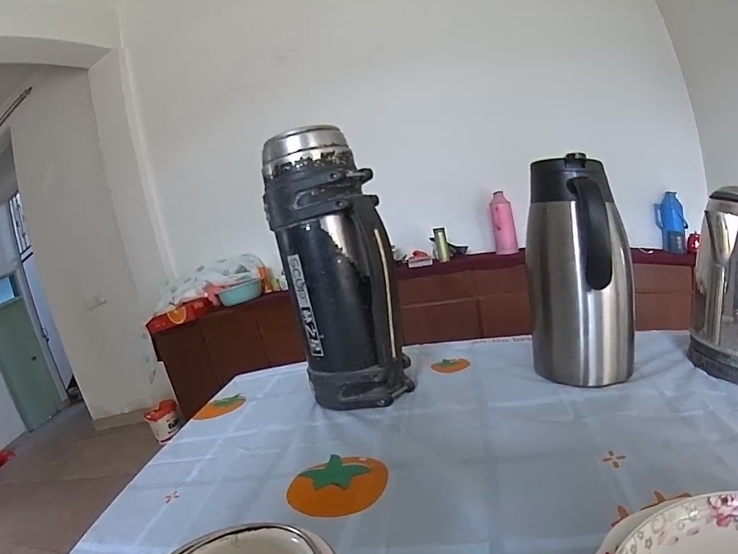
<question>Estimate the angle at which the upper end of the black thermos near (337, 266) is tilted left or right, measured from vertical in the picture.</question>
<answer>13 degrees left</answer>
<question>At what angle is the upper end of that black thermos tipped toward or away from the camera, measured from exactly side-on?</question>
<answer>3 degrees toward the camera</answer>
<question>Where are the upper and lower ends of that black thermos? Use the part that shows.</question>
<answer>(304, 126) and (371, 410)</answer>
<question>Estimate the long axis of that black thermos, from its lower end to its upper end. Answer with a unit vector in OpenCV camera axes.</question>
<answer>[-0.21, -0.97, -0.08]</answer>
